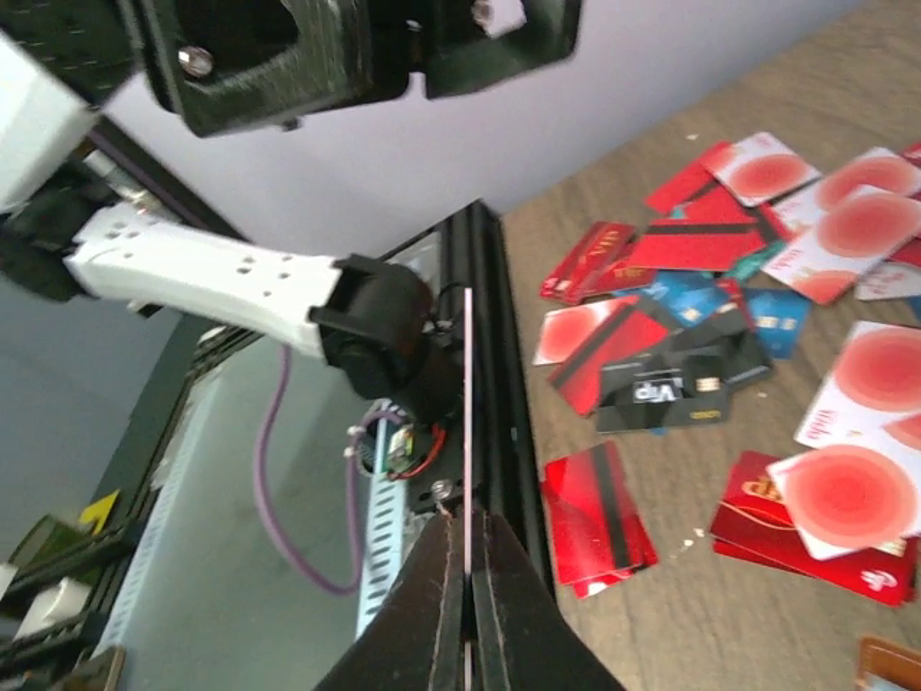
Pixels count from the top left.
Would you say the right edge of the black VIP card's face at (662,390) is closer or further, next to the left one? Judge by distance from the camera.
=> Closer.
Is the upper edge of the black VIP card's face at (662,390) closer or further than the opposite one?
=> Further.
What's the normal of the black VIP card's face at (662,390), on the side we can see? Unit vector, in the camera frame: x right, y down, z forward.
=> x=-0.58, y=-0.47, z=-0.66
